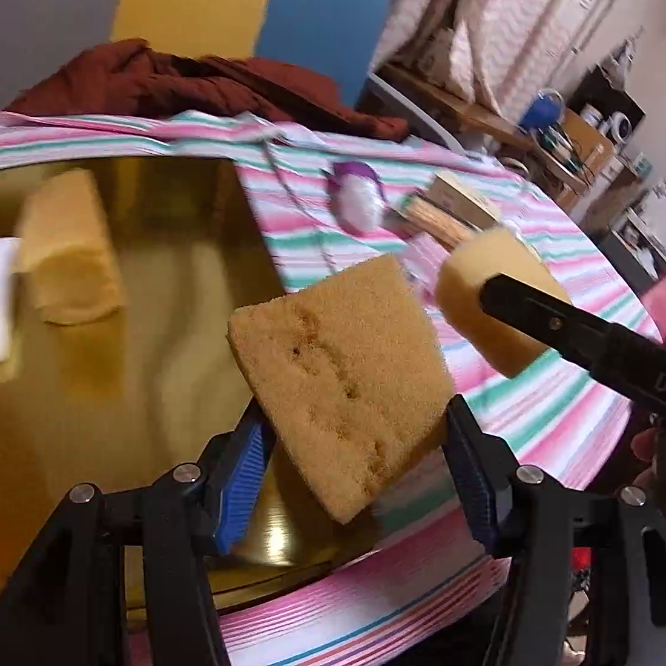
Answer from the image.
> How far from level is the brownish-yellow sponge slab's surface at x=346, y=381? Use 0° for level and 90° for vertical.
23 deg.
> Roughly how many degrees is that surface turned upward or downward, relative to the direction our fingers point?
40 deg up.
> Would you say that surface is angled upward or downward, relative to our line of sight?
Up.
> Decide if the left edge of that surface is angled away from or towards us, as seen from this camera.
Towards.
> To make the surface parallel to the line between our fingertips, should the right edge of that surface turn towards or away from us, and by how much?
Turn it 9 deg towards us.
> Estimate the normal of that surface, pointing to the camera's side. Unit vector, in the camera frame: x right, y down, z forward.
[0.12, -0.33, -0.94]
